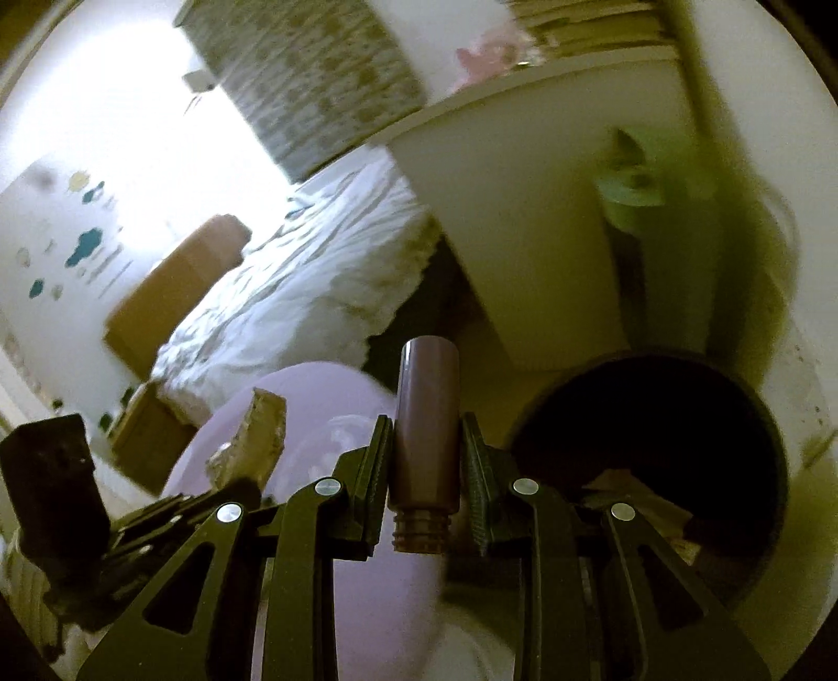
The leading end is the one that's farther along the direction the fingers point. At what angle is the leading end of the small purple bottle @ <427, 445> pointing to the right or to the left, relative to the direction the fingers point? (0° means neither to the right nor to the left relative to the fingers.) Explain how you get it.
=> Ends: upper <433, 336>; lower <421, 553>
Axis, lower to upper (right, down, forward): (0.06, -0.76, 0.64)
Fingers: (0.00, -0.23, 0.97)
Result: 4° right
